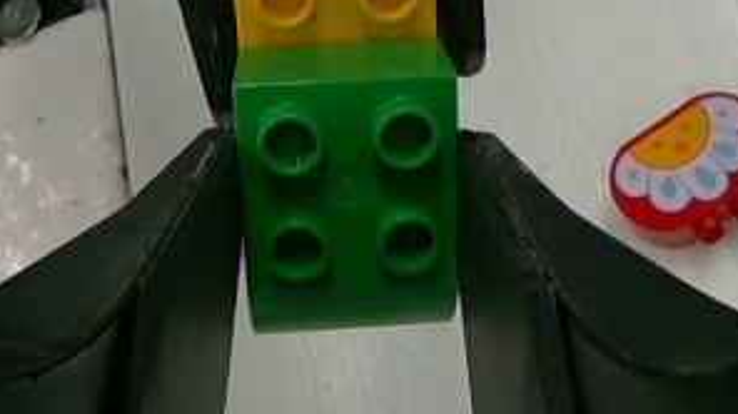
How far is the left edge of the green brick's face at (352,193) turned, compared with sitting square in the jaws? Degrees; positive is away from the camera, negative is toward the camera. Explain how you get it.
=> Normal (right, down, forward): (0.03, 0.41, -0.91)
Line between the fingertips: (1.00, -0.01, 0.00)
Result: -2
